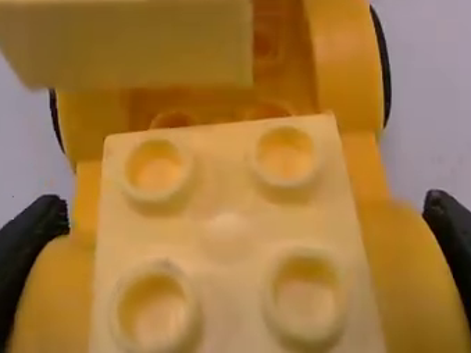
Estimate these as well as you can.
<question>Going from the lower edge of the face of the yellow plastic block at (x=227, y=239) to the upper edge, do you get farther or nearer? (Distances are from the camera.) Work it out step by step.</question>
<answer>Normal (right, down, forward): x=-0.06, y=-0.40, z=-0.91
Result: Farther.</answer>
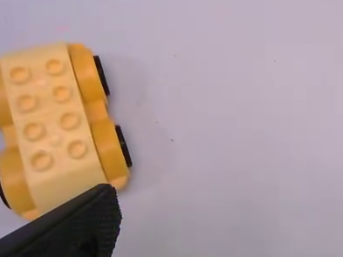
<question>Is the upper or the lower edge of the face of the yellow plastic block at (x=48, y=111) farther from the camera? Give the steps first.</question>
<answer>Normal (right, down, forward): x=0.06, y=-0.21, z=-0.98
Result: The upper edge.</answer>
